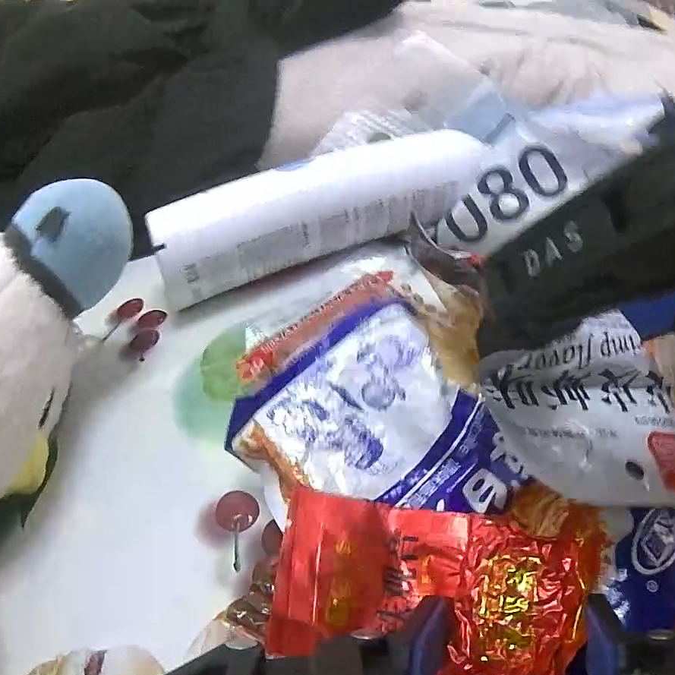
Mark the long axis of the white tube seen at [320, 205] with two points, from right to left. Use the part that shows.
[490, 160] and [157, 269]
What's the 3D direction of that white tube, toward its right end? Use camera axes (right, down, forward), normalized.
x=0.91, y=-0.36, z=0.20
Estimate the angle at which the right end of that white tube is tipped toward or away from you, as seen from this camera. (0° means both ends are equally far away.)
15° away
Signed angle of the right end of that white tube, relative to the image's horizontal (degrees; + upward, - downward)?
18
